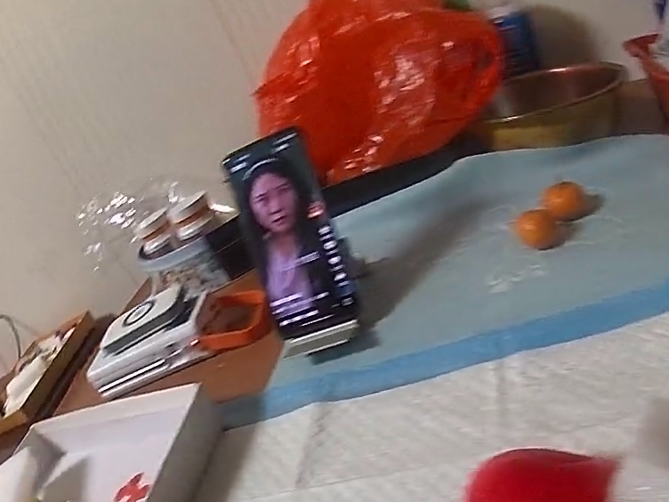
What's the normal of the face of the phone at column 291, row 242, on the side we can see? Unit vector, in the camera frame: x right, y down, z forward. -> x=-0.31, y=0.04, z=-0.95
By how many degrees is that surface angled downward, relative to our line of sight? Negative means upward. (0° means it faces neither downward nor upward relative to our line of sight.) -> 2
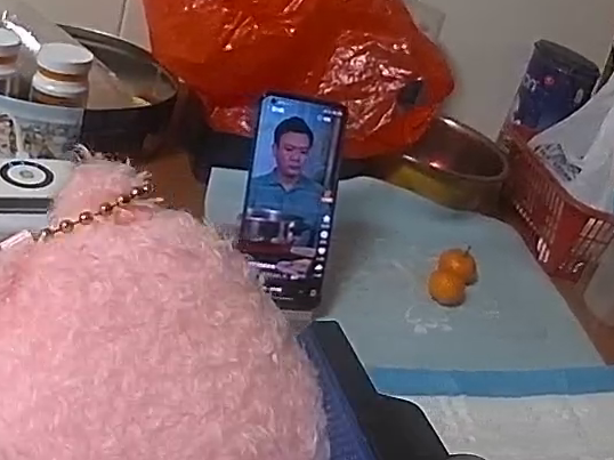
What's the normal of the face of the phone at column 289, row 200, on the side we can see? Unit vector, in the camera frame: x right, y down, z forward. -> x=0.36, y=0.11, z=-0.93
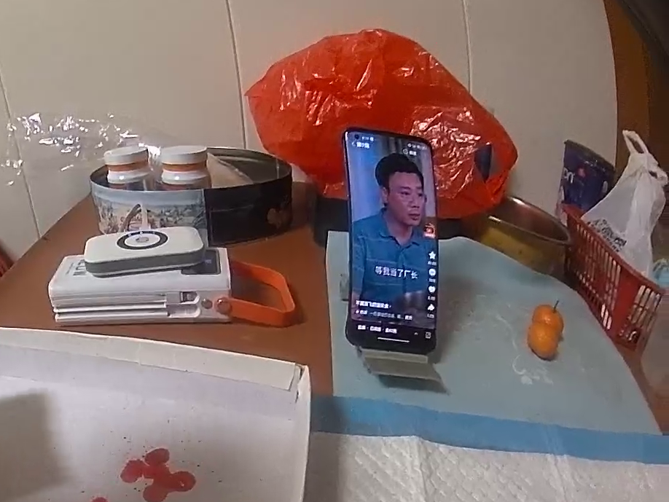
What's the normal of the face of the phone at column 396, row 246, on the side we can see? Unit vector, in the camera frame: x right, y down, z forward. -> x=0.18, y=-0.07, z=-0.98
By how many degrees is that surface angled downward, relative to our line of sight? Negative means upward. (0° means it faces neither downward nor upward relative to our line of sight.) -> -5
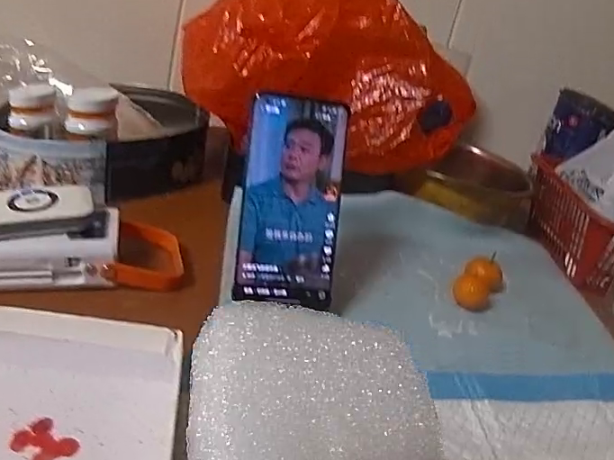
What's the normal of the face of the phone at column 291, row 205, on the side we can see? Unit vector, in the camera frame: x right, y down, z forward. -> x=0.24, y=0.01, z=-0.97
